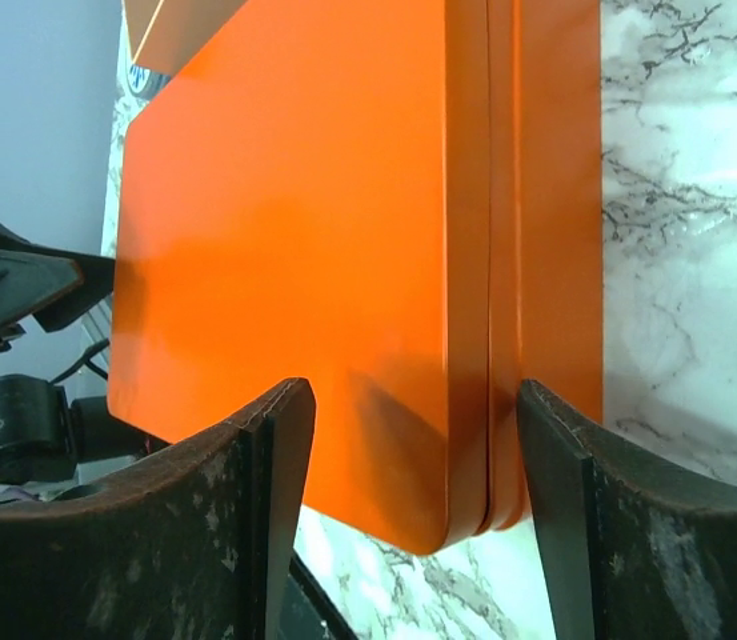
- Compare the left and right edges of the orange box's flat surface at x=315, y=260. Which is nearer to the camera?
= Right
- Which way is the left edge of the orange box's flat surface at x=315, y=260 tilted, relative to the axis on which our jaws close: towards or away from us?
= Away
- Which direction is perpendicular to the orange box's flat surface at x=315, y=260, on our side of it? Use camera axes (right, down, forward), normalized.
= x=-0.78, y=-0.01, z=-0.62
